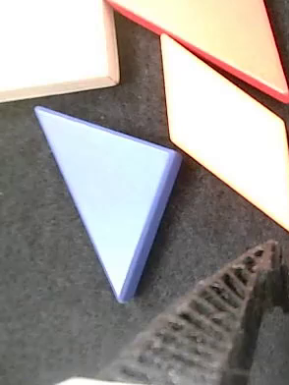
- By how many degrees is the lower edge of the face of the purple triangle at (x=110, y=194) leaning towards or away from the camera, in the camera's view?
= Towards the camera by 2 degrees.
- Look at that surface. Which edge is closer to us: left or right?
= The right edge.
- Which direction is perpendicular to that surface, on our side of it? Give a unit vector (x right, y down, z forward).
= [-0.36, -0.04, -0.93]
